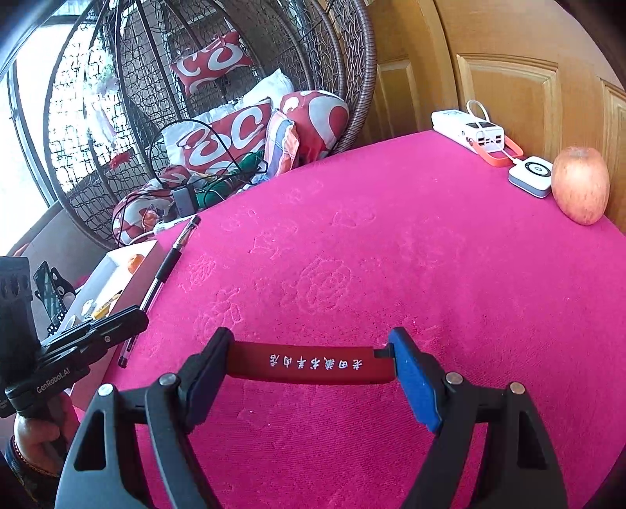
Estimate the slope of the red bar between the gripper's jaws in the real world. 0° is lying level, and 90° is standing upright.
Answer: 19°.
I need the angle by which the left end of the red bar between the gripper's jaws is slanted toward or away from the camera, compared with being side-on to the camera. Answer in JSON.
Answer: {"direction": "away", "degrees": 1}
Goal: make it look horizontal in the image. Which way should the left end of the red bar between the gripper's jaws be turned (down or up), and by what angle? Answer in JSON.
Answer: {"turn": "down", "degrees": 3}
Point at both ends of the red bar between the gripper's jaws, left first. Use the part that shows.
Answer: column 227, row 357 and column 395, row 366
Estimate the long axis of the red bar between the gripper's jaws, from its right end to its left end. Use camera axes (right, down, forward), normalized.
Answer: (-1.00, -0.04, 0.03)
